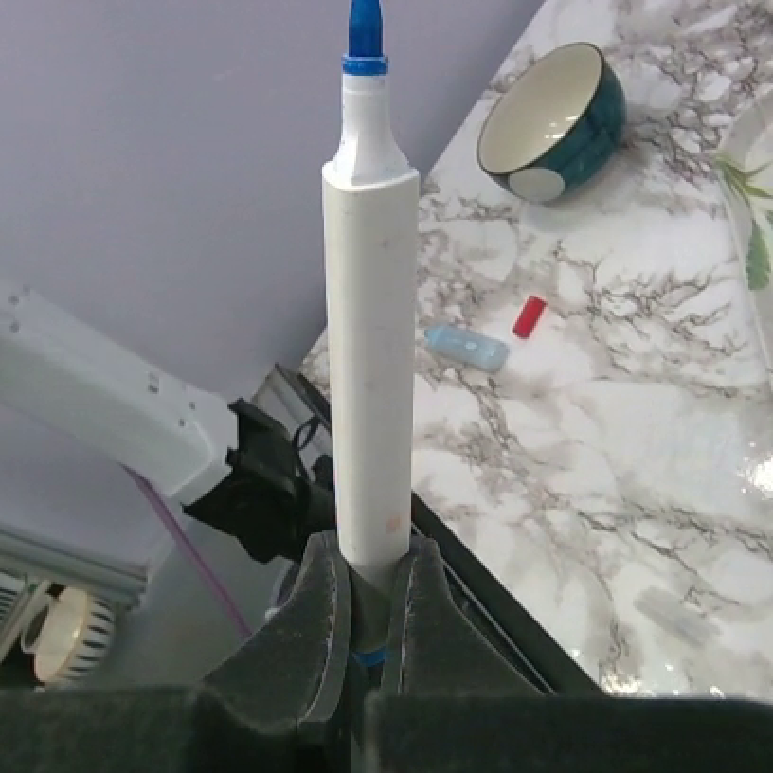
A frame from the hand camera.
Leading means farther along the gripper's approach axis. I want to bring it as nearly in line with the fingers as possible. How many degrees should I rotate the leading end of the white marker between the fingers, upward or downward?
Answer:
turn it 75 deg downward
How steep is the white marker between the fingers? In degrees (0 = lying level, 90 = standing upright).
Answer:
40 deg
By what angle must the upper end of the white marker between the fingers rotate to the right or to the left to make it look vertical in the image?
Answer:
turn it 1 deg to the right
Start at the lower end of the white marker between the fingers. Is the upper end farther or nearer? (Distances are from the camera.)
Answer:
nearer
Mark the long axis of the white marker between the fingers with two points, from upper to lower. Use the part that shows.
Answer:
(x=368, y=0) and (x=374, y=588)
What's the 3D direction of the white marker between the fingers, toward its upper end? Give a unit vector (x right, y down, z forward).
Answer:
(0.00, -0.87, -0.49)
